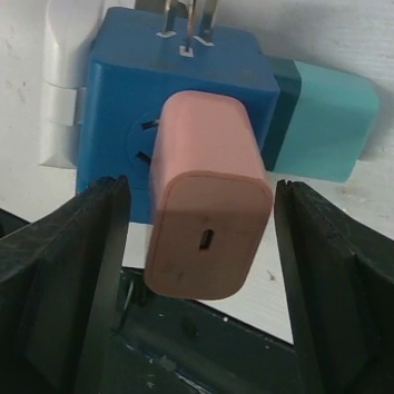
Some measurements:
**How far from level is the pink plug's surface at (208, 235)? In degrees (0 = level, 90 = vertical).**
38 degrees

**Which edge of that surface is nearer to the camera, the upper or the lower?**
upper

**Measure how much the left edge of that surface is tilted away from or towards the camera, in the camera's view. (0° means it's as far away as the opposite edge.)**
towards by 2 degrees

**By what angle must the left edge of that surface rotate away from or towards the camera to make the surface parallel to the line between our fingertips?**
turn it away from the camera by 1 degree

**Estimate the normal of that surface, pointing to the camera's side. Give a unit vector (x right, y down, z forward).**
(0.01, 0.57, -0.82)

